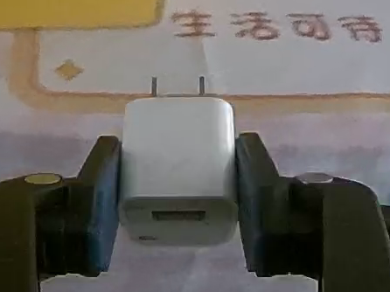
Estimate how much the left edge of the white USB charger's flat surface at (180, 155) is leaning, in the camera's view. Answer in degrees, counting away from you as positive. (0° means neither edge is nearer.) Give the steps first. Normal (right, down, forward): x=-0.04, y=-0.59, z=-0.81
Result: 4
